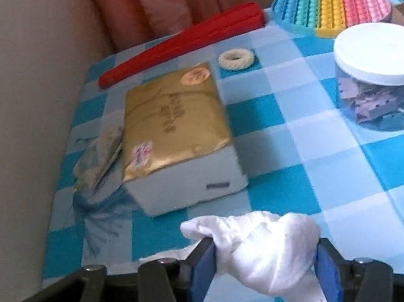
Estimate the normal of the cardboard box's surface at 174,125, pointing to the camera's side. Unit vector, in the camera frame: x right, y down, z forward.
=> x=-0.29, y=-0.66, z=-0.70
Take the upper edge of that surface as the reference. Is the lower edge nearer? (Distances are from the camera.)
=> yes
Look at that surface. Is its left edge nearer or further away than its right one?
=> further away
